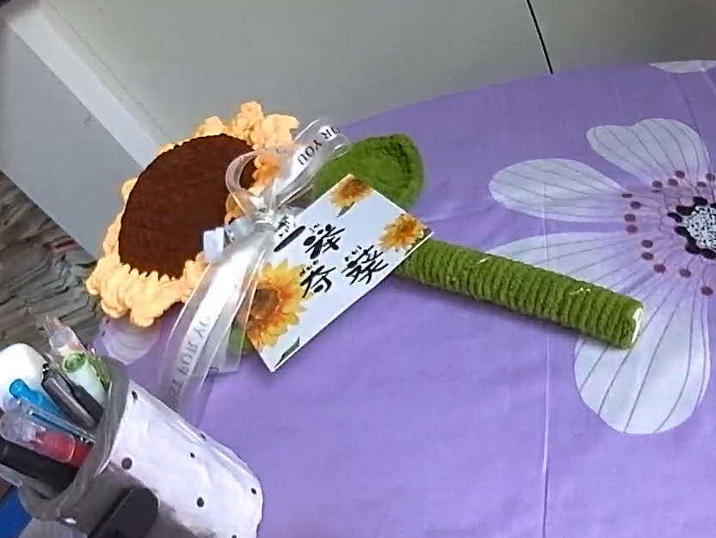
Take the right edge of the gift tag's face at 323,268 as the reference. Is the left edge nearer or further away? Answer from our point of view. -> Further away
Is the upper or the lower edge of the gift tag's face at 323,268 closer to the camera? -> The lower edge
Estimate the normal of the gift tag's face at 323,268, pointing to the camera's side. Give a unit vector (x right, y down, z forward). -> (-0.43, -0.59, -0.68)
